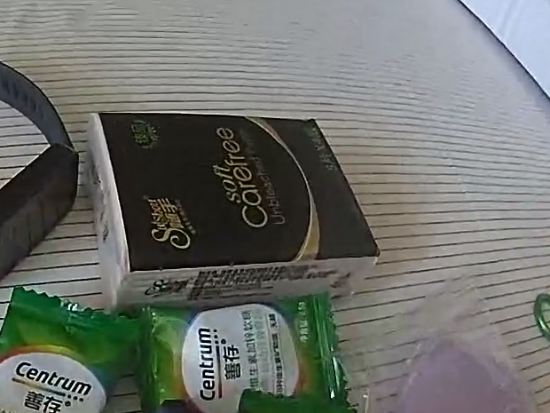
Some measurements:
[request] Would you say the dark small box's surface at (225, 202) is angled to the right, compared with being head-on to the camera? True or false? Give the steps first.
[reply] Normal (right, down, forward): [0.38, -0.58, -0.72]
Result: true
